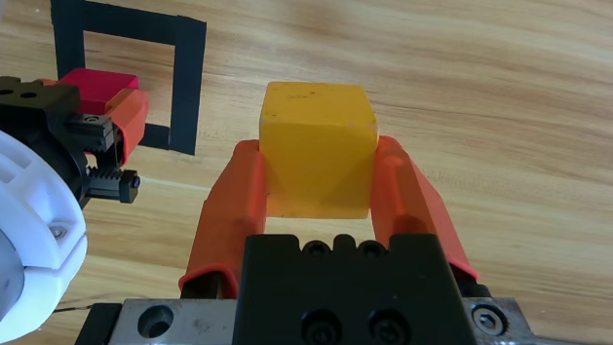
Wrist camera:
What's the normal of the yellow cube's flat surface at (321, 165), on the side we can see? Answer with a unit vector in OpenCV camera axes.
[0.00, 0.57, -0.82]
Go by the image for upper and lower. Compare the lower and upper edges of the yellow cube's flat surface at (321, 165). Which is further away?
the lower edge
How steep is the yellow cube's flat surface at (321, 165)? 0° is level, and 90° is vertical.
3°
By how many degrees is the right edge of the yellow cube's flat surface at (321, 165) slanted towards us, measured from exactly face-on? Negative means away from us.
-2
